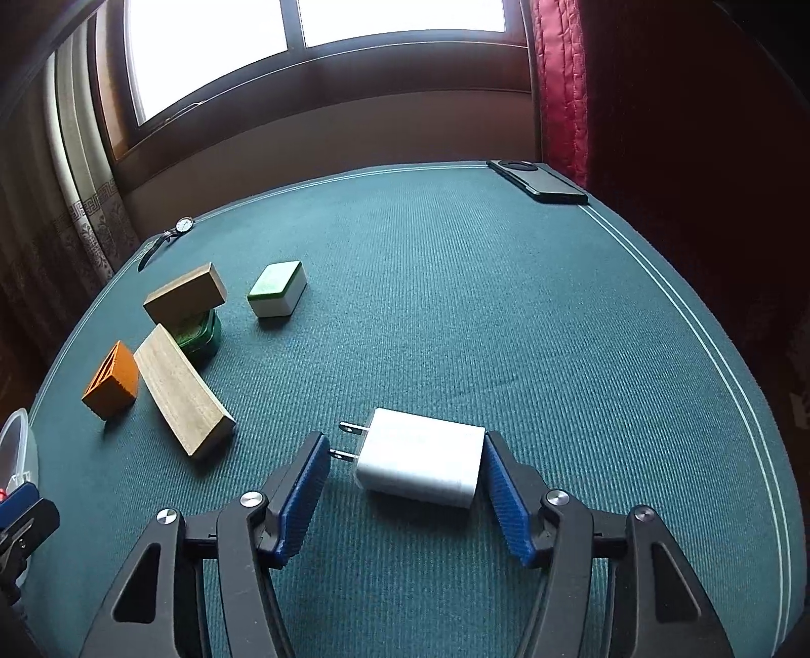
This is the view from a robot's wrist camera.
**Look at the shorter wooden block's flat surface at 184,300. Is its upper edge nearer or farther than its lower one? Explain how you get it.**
Normal (right, down, forward): x=0.34, y=0.55, z=-0.76
Result: nearer

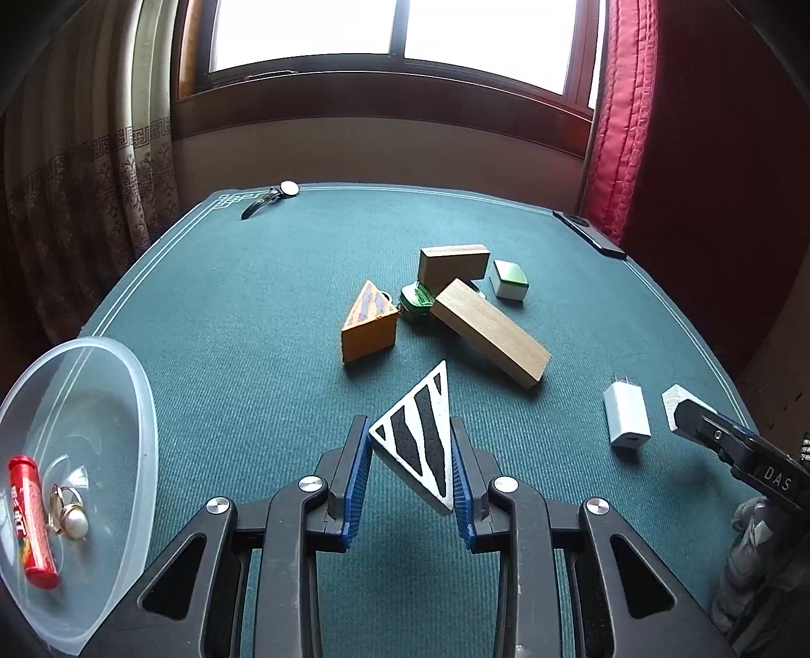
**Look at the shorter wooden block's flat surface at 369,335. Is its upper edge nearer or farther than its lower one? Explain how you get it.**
Normal (right, down, forward): x=0.56, y=0.58, z=-0.59
Result: nearer

